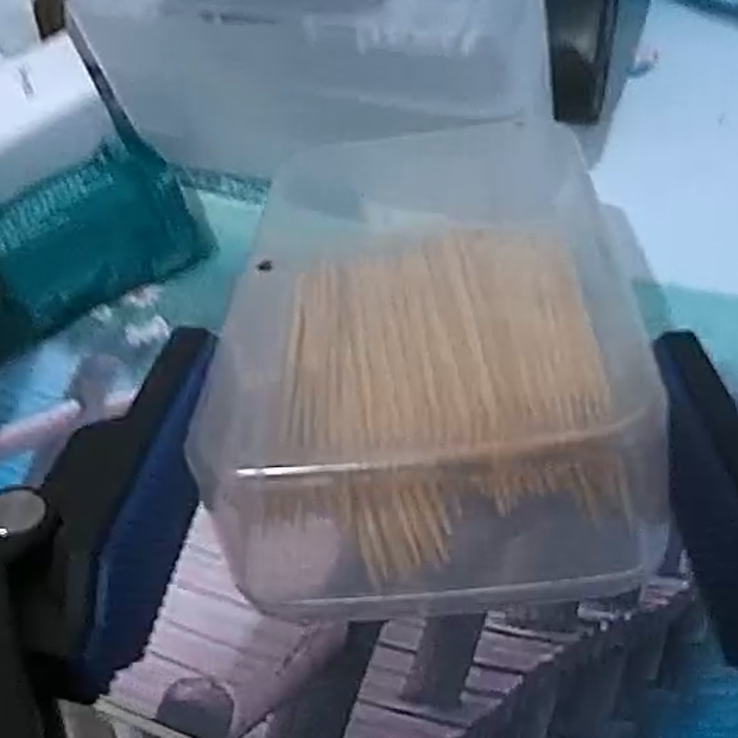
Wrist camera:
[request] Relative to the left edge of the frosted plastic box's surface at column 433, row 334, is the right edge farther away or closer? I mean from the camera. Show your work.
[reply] Normal (right, down, forward): [-0.15, -0.72, -0.68]
Result: closer
